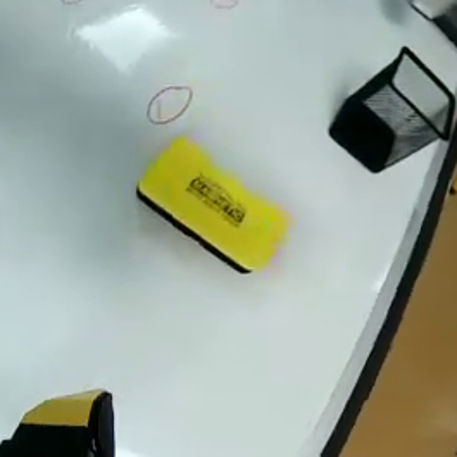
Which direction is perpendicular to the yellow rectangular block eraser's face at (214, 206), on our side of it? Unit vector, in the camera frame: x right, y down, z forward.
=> x=0.31, y=-0.25, z=-0.92
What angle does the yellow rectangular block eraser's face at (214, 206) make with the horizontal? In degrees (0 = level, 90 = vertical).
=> 1 degree
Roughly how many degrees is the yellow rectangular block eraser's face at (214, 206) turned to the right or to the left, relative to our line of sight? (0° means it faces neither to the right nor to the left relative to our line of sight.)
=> right by 17 degrees
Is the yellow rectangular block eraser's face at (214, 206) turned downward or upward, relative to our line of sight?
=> up
